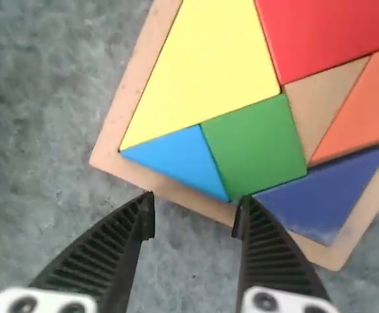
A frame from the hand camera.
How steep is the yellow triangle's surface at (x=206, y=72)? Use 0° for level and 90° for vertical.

2°

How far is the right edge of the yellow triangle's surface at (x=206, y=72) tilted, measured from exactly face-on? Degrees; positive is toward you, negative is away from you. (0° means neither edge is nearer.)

-5

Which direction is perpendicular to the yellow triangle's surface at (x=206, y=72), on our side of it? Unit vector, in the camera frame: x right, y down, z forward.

(0.03, 0.19, -0.98)

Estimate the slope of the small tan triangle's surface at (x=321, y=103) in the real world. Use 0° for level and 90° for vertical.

1°

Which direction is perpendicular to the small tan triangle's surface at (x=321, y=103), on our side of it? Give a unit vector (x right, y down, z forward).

(0.06, 0.19, -0.98)

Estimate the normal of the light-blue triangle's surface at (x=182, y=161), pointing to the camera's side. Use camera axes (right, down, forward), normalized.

(0.05, 0.19, -0.98)

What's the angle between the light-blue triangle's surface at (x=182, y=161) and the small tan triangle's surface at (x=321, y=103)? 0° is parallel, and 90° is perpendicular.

1°

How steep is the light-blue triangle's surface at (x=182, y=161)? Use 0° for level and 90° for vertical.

1°

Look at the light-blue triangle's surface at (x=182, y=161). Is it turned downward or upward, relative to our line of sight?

down

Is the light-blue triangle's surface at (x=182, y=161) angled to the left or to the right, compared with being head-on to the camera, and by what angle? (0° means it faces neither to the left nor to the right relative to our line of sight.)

1° right

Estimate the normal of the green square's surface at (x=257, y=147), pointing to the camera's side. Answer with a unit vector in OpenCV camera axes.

(0.05, 0.20, -0.98)

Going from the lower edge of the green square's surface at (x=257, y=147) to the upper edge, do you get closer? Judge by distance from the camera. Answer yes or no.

yes

